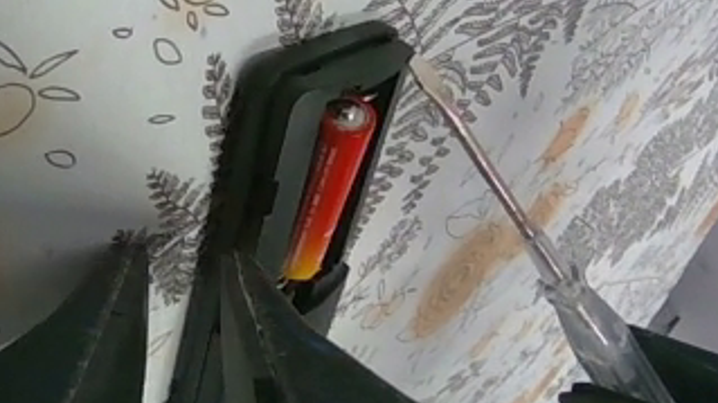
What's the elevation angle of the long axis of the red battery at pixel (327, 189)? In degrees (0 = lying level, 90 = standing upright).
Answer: 1 degree
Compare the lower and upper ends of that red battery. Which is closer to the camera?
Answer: upper
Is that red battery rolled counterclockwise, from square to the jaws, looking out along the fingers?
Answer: no
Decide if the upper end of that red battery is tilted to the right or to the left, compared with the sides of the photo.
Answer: right
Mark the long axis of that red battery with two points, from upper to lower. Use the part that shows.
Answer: (357, 95) and (298, 283)
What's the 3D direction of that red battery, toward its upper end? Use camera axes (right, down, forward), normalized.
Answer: x=0.26, y=-0.77, z=-0.59
